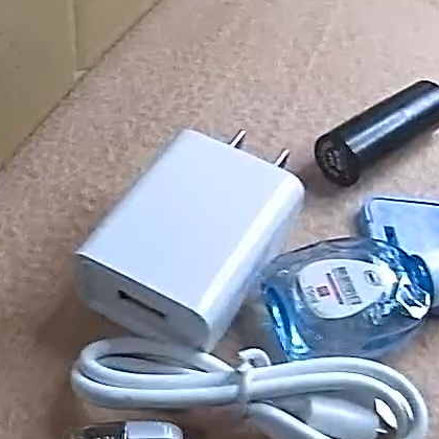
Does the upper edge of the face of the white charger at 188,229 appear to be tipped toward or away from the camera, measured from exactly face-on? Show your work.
Normal (right, down, forward): [0.10, -0.62, -0.78]
Result: away from the camera
